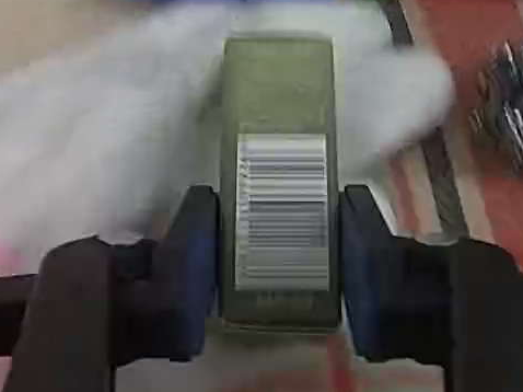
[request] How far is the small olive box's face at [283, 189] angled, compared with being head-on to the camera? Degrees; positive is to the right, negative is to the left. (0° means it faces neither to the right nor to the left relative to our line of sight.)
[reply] -4
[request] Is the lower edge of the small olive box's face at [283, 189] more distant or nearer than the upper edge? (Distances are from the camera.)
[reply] Nearer
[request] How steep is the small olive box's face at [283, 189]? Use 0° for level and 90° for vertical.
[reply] 14 degrees
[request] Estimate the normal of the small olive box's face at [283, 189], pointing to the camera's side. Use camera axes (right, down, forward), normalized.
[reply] x=-0.08, y=-0.50, z=-0.86
